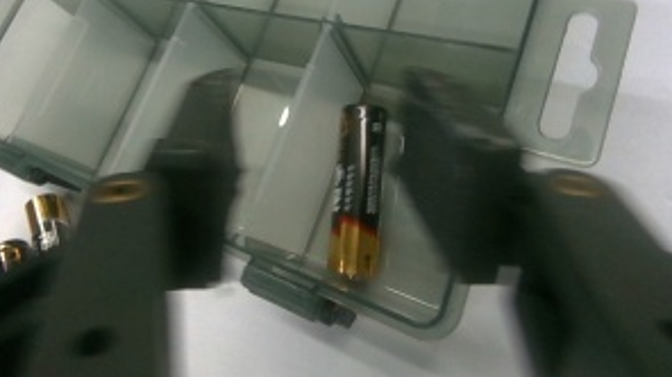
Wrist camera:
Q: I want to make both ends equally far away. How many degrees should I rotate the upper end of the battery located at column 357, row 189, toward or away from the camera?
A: Turn it 5 degrees toward the camera
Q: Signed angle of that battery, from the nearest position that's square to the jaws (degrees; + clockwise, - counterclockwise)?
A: 6
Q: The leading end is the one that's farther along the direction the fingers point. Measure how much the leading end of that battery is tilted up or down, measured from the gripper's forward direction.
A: 60 degrees up
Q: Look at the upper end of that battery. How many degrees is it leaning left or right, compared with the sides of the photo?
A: 4 degrees right
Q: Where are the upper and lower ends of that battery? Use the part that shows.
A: column 363, row 104 and column 351, row 278
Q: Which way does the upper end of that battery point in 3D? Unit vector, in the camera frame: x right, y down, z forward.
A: (0.09, -0.99, 0.09)
